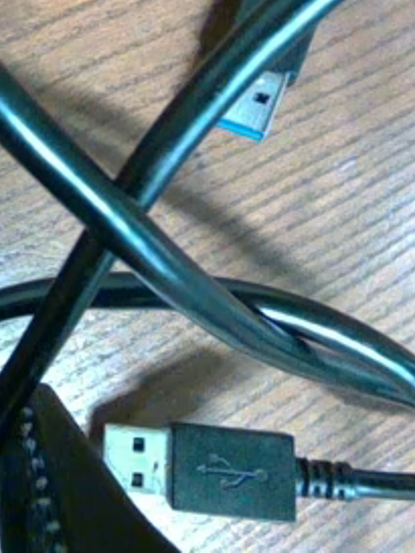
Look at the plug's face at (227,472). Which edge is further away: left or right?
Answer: the right edge
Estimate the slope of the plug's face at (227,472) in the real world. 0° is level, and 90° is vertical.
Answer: 18°
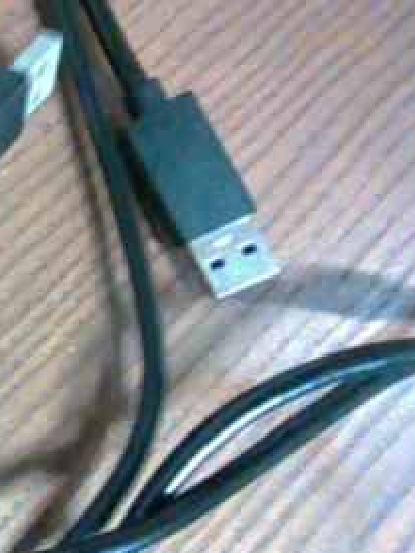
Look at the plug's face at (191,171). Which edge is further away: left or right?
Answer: the right edge
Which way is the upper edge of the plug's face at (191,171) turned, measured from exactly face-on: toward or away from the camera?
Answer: away from the camera
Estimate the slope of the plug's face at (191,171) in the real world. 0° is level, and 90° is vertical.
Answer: 25°
